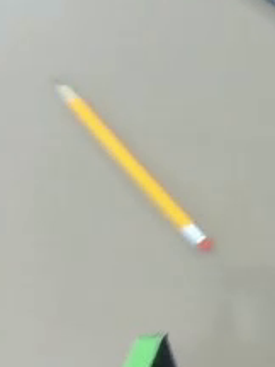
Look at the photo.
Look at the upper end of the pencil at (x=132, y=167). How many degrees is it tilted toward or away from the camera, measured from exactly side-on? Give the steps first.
Ends: upper (x=59, y=83); lower (x=209, y=249)
Axis, lower to upper (right, down, forward): (-0.64, -0.69, 0.33)
Result: away from the camera by 21°
